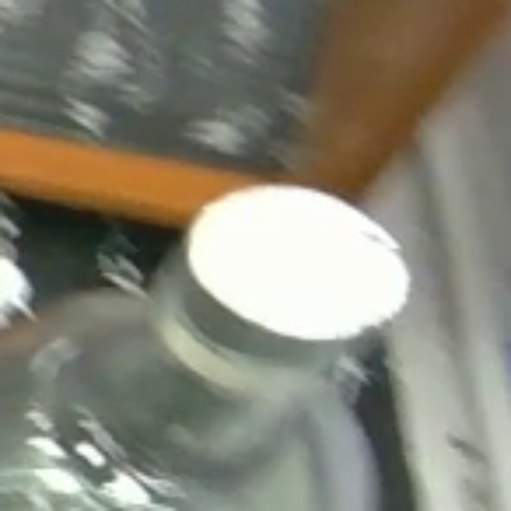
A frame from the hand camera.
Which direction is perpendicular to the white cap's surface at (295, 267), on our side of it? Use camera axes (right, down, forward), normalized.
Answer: x=0.32, y=-0.52, z=-0.79
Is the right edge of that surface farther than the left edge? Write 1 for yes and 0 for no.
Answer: 1
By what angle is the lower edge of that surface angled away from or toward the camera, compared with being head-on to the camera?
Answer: toward by 33°
